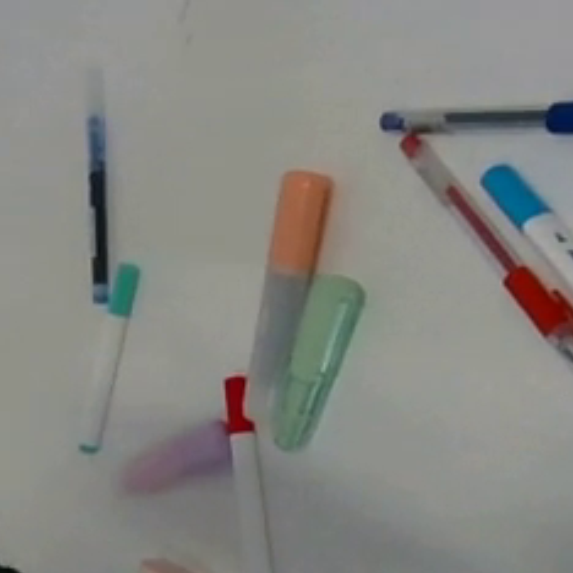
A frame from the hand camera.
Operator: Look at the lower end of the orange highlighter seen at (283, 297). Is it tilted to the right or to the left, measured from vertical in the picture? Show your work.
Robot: Ends: lower (257, 414); upper (311, 171)
Result: To the left
